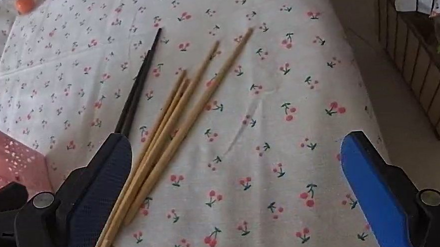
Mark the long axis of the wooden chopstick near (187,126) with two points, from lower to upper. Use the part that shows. (123,223) and (252,28)
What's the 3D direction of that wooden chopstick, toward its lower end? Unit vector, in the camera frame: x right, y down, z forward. x=-0.53, y=0.84, z=-0.15
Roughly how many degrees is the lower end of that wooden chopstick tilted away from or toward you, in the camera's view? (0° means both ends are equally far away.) 6 deg toward
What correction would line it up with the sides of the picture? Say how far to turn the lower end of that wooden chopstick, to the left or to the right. turn it 34 deg right
